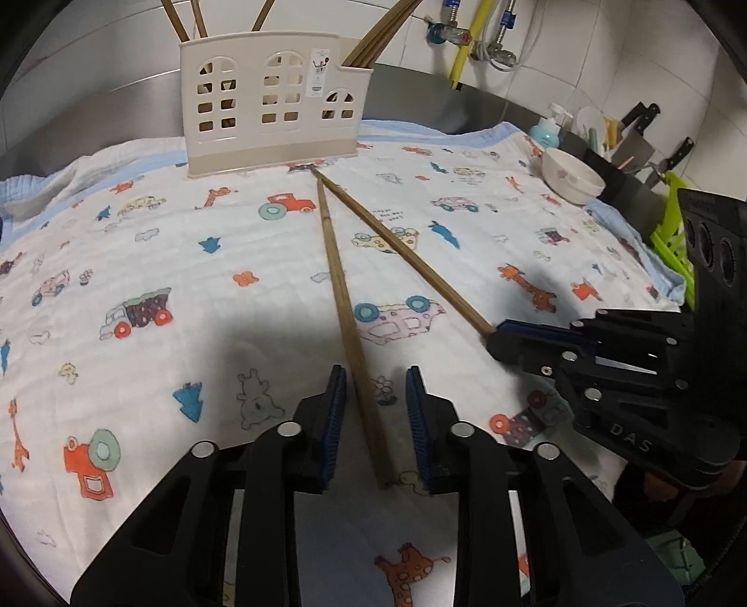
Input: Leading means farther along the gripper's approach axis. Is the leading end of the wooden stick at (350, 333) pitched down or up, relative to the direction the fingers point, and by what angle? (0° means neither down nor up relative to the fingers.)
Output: Up by 37°
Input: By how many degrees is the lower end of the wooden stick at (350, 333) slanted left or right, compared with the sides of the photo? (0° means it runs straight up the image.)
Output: Right by 13°
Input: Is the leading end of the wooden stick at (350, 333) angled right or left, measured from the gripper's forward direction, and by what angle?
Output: Left by 17°
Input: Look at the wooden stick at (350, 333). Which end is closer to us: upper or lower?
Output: The lower end
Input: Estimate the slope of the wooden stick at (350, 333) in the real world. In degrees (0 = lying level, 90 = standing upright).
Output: 0°
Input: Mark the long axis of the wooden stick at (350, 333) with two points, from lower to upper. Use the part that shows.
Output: (388, 487) and (318, 177)
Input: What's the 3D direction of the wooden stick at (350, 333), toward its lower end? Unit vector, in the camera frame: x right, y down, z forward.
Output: (0.23, 0.77, -0.59)
